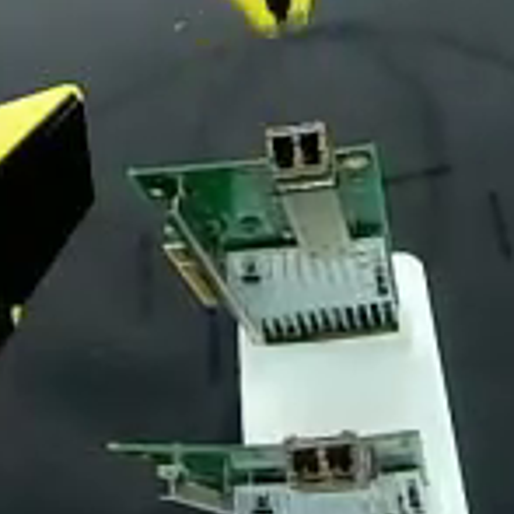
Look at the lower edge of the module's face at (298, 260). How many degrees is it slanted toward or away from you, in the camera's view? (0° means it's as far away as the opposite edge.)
Away by 65 degrees.
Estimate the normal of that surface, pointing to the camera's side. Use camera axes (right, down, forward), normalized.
[0.00, 0.90, -0.43]
